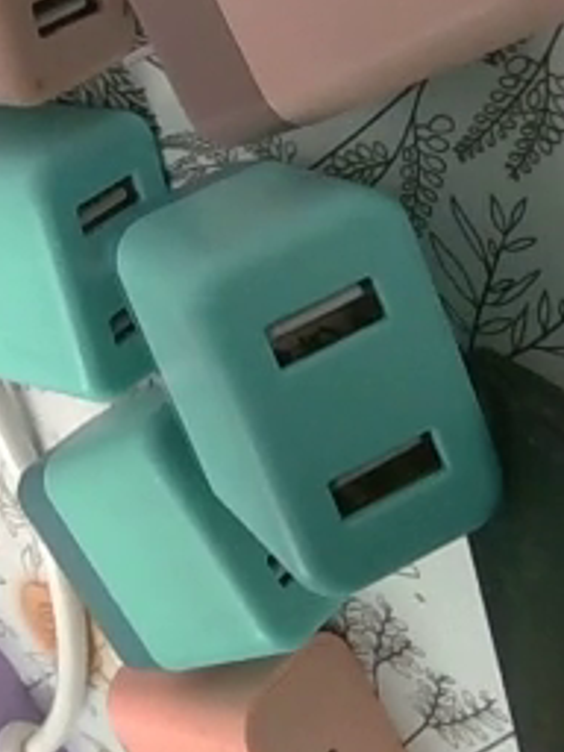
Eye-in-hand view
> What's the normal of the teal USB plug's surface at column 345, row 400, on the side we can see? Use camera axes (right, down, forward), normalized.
(0.28, 0.20, -0.94)
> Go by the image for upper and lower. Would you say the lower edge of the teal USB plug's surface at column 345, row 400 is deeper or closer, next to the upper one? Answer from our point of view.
Deeper
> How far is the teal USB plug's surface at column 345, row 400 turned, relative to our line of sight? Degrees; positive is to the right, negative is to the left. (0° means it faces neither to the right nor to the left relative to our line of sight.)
20
